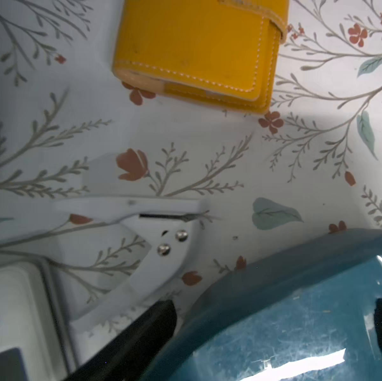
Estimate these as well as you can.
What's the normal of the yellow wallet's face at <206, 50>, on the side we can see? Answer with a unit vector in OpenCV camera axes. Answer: [-0.14, 0.01, -0.99]
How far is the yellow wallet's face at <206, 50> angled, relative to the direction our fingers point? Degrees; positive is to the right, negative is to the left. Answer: 14
